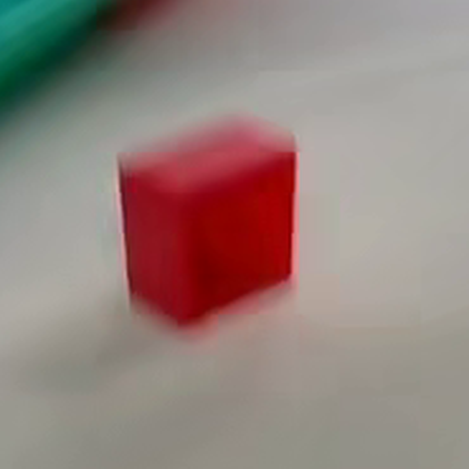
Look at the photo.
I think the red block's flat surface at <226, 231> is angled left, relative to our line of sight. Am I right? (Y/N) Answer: N
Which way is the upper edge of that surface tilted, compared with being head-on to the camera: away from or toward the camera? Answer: toward
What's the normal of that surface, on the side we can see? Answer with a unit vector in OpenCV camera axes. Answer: [0.55, 0.36, -0.75]
